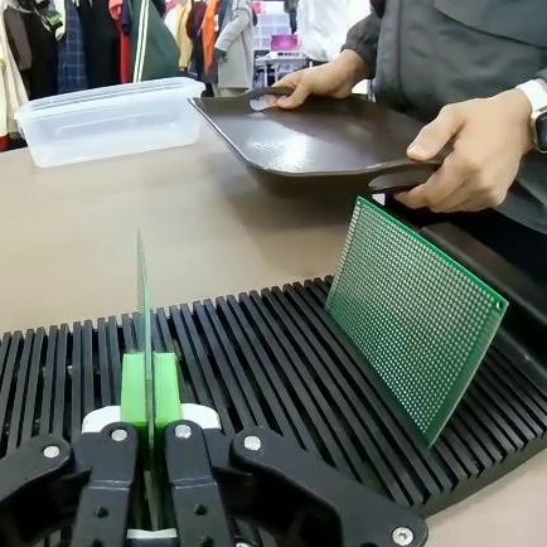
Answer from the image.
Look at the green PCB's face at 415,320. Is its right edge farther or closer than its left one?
Closer

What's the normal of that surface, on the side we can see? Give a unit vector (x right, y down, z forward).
(-0.90, -0.04, -0.43)

